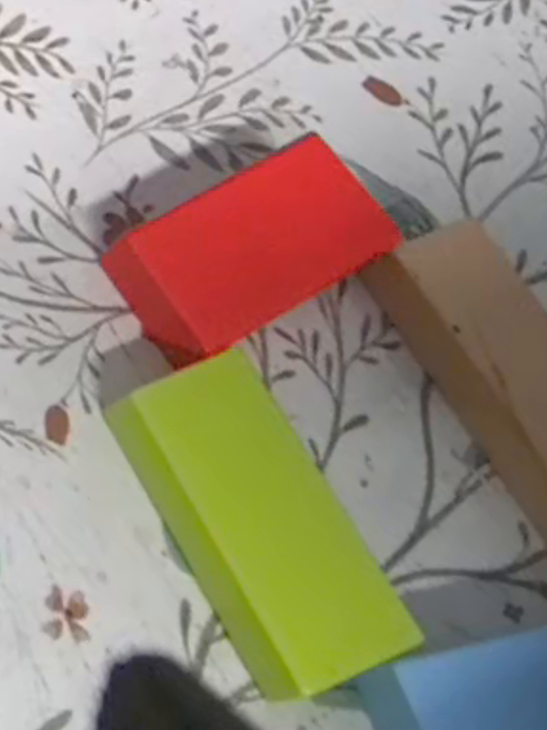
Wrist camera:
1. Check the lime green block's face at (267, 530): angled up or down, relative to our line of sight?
Up
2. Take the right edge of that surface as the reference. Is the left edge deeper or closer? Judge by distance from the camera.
Closer
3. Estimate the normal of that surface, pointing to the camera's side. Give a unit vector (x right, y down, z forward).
[0.47, -0.31, -0.83]
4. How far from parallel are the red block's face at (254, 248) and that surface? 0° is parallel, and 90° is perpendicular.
1°
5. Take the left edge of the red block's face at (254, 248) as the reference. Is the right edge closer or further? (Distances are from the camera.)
Further
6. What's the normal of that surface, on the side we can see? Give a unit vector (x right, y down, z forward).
[0.48, -0.29, -0.83]
